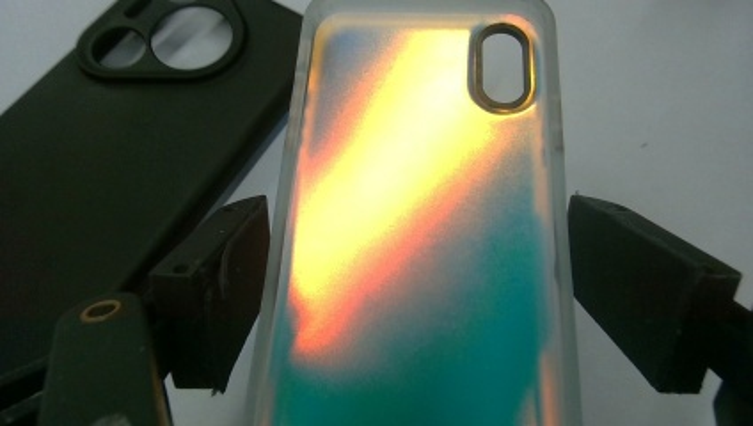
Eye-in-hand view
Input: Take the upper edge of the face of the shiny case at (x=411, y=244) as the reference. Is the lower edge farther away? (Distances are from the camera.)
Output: No
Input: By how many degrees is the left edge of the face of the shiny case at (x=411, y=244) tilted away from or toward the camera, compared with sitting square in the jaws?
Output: 2 deg away
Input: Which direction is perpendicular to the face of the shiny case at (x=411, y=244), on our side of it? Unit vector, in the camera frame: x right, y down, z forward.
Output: [-0.03, -0.26, -0.96]
